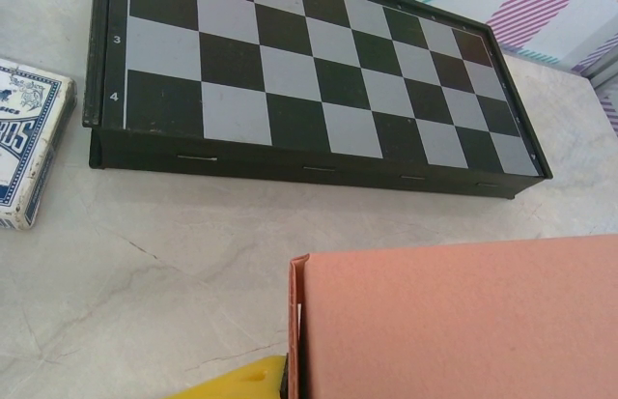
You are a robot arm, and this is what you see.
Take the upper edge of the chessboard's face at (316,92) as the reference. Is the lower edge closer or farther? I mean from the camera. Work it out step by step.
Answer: Normal (right, down, forward): (0.40, -0.44, -0.81)
Result: Closer
